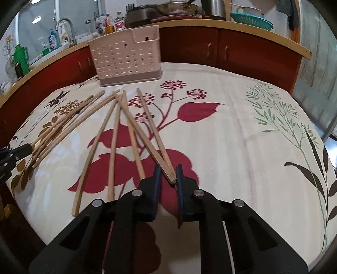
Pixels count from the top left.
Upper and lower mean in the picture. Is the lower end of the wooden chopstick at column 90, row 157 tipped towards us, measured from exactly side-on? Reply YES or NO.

YES

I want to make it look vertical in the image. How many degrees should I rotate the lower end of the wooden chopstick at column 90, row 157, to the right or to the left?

turn it 20° right

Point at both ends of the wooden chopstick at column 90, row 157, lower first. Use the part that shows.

column 74, row 216 and column 116, row 100

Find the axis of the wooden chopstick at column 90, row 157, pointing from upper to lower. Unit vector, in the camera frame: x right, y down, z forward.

(0.02, 0.73, -0.68)

